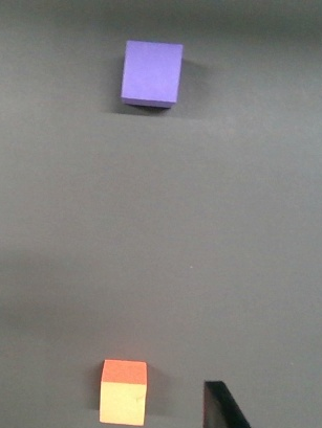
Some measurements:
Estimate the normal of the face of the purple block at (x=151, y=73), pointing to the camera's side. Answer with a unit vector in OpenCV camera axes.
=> (0.06, 0.13, -0.99)
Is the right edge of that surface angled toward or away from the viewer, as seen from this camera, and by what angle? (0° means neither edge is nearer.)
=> Away by 2 degrees
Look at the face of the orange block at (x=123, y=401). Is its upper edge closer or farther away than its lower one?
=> Closer
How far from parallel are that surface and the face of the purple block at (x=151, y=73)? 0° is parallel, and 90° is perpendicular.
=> 2 degrees
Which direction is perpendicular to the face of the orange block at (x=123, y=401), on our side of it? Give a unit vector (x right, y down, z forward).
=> (0.09, 0.12, -0.99)
